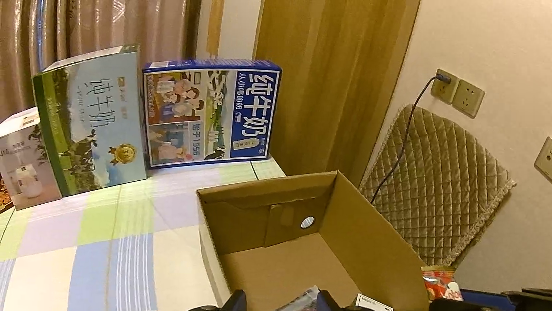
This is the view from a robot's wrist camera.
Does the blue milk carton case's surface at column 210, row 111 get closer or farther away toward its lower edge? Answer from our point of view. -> farther away
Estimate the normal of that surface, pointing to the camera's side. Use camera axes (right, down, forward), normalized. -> (0.31, 0.48, -0.82)
